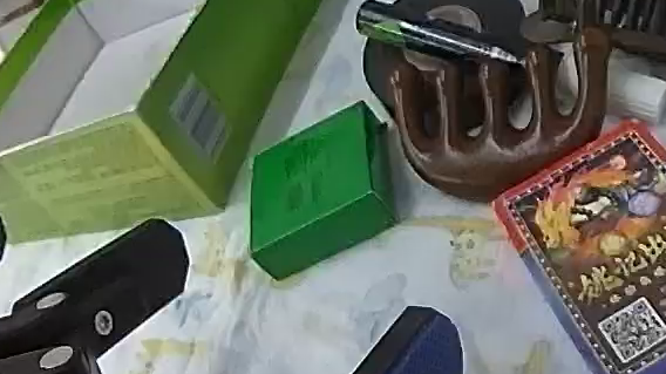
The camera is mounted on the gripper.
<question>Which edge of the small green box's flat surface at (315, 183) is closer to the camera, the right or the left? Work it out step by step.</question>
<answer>Normal (right, down, forward): (-0.51, -0.62, -0.59)
Result: Right.</answer>
